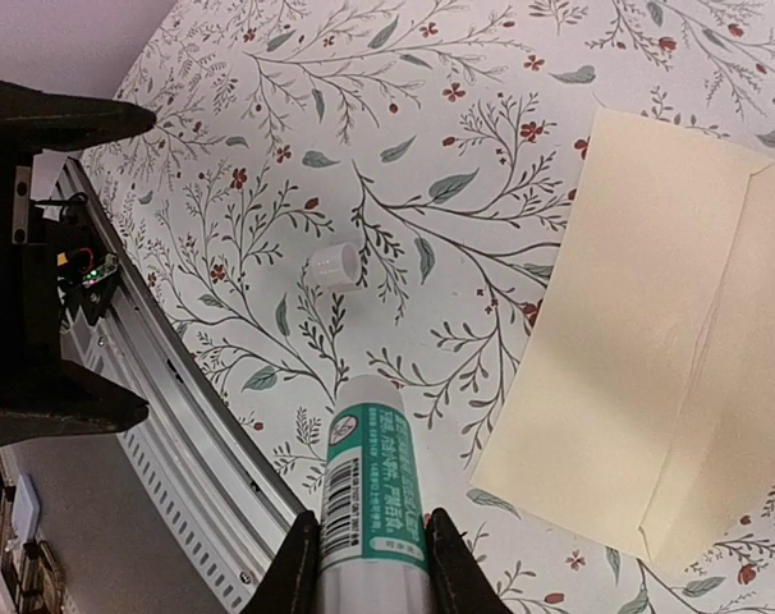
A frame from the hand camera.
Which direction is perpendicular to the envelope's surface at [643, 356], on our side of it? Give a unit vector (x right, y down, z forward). x=-0.41, y=-0.13, z=-0.90
